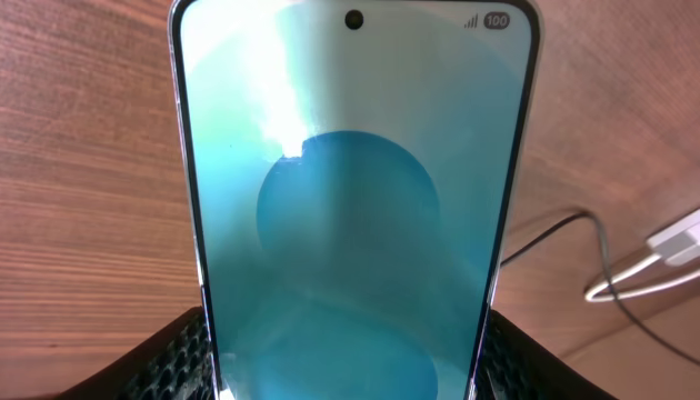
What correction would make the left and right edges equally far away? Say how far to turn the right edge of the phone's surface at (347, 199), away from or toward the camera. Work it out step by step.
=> Normal (right, down, forward): (-0.02, 0.33, -0.94)
Result: turn it 2° away from the camera
